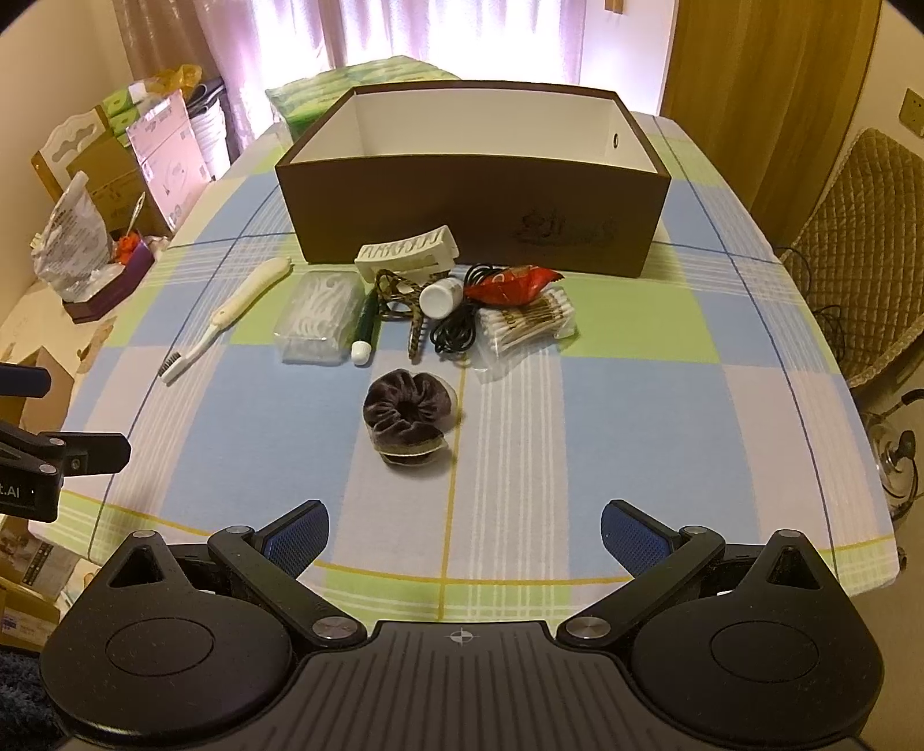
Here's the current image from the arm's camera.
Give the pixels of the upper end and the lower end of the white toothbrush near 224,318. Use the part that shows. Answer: 287,254 and 166,386
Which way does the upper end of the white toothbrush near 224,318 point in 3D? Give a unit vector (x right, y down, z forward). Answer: [0.47, -0.74, 0.48]
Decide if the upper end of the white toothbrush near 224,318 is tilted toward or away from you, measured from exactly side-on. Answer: away from me
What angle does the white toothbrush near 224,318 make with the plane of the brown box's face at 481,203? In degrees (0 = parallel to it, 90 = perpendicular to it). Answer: 68°
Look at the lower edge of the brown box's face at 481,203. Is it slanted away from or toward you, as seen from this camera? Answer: away from me
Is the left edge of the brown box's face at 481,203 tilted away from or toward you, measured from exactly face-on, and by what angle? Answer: 5° away from me
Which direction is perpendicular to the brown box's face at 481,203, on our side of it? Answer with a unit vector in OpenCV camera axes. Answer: [-0.11, 0.83, -0.55]
